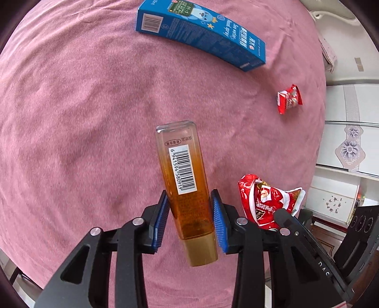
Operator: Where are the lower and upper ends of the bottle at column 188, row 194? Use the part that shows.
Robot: column 204, row 264 and column 173, row 122
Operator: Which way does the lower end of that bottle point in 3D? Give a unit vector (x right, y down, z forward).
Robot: x=0.20, y=0.98, z=0.09
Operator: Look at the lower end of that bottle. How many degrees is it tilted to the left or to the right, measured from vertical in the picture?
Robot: to the right by 13°
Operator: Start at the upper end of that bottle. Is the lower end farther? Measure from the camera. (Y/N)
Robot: Y
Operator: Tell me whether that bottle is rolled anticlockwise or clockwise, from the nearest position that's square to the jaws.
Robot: anticlockwise
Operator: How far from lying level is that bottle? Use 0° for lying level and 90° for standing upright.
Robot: 3°
